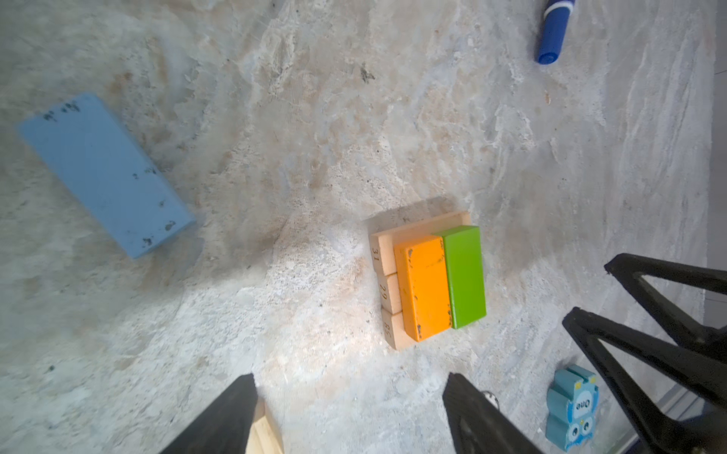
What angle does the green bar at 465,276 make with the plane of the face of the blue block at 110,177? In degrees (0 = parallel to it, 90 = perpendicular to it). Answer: 0 degrees
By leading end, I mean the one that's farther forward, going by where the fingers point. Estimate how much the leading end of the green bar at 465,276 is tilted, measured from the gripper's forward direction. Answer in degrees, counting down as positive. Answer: -72
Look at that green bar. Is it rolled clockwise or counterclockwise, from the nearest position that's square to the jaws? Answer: Counterclockwise
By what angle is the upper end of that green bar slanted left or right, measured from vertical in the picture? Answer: Left by 4 degrees
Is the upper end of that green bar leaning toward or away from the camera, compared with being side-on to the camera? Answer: Toward
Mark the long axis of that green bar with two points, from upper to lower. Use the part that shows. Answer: 462,225 and 469,329
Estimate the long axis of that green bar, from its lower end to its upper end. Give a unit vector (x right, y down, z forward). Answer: (-0.14, -0.98, -0.10)
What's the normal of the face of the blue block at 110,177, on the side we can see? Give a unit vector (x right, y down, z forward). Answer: (0.40, 0.04, -0.92)
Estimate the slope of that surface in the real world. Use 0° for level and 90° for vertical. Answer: 1 degree
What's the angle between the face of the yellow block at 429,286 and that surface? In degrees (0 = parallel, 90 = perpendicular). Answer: 1 degree
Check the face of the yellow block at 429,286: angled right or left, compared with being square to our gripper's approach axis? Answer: Right
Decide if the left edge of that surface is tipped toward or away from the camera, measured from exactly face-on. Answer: Toward
